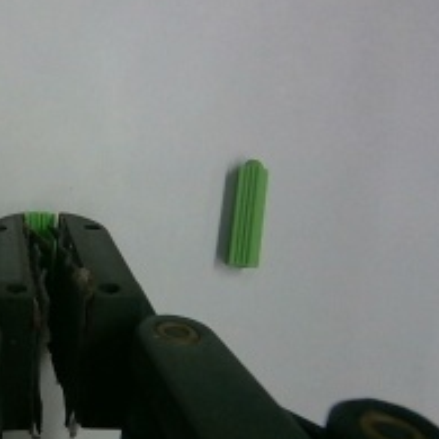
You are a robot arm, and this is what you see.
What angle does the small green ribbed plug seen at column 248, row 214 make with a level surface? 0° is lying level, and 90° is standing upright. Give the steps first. Ends: upper column 254, row 160; lower column 243, row 267
Axis, lower to upper (right, down, forward): [0.09, -0.98, 0.19]
Up: [0.46, -0.12, -0.88]
Result: 0°
